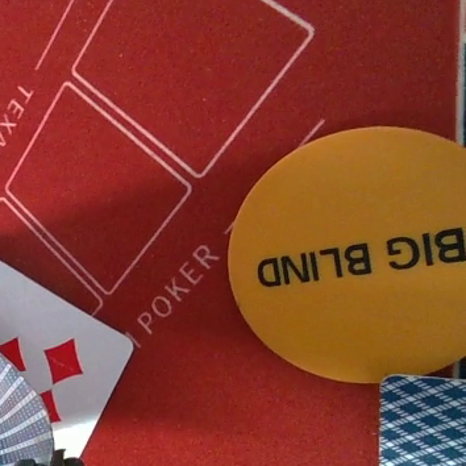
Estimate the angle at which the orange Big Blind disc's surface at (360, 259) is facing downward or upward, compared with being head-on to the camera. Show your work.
Normal (right, down, forward): x=-0.29, y=0.03, z=-0.96
Result: 4° downward
